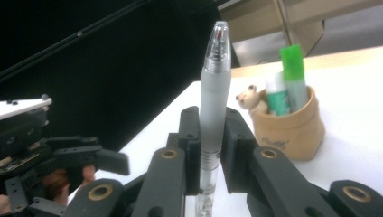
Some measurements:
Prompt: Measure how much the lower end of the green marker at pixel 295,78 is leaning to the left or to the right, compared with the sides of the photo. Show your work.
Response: Ends: lower 300,110; upper 290,46
Result: 9° right

